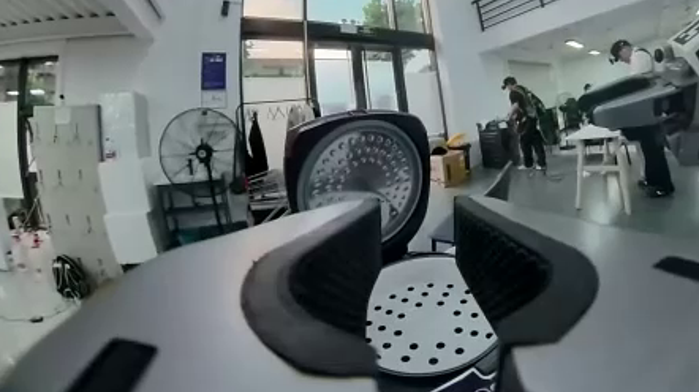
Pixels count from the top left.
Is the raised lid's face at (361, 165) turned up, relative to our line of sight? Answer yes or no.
no
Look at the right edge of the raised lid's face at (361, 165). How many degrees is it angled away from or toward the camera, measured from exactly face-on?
away by 22°
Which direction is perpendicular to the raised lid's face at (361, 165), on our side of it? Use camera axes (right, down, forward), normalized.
x=0.32, y=0.43, z=-0.84
